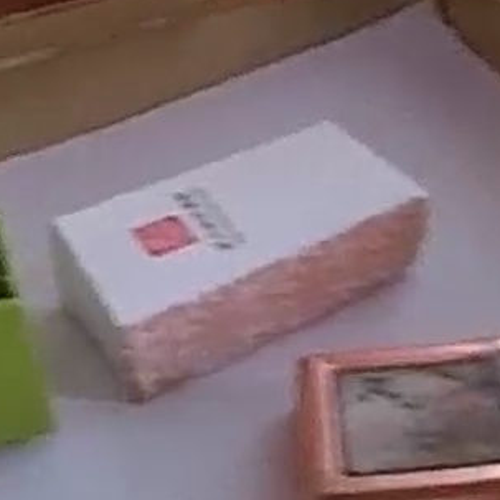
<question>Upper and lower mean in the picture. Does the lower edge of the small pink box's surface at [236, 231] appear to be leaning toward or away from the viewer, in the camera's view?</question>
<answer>Toward</answer>
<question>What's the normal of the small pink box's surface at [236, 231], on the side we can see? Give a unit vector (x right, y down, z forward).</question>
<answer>(-0.07, -0.74, -0.67)</answer>
